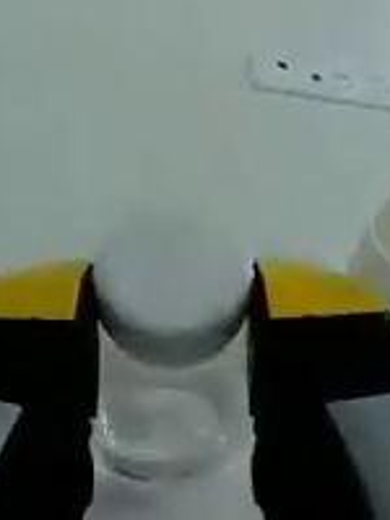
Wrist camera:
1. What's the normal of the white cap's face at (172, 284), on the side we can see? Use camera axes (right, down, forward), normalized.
(0.03, -0.41, -0.91)
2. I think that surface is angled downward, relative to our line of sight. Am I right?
nope
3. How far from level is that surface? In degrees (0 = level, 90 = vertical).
14 degrees
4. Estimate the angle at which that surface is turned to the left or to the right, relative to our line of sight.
0 degrees
